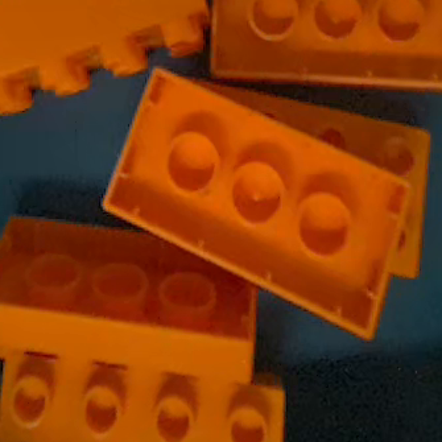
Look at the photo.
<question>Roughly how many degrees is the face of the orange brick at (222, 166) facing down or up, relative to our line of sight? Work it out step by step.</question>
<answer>Normal (right, down, forward): (-0.25, -0.08, -0.96)
Result: Up by 7°.</answer>
